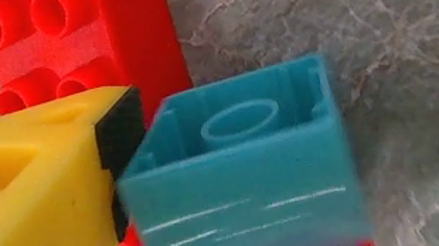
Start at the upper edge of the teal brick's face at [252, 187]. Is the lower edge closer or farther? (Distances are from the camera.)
farther
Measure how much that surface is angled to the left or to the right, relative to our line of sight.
1° to the left
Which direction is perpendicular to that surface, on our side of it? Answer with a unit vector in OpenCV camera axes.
[-0.08, 0.48, -0.87]
